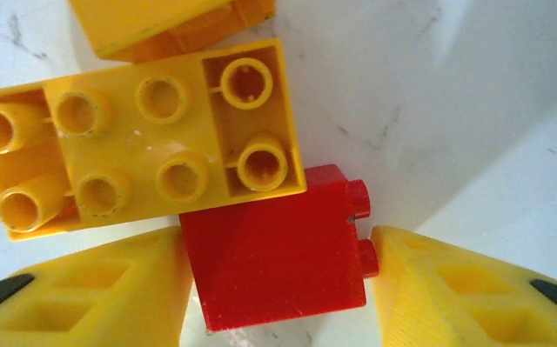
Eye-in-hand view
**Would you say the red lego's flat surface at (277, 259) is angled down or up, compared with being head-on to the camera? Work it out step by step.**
Normal (right, down, forward): (-0.04, 0.26, -0.96)
Result: down

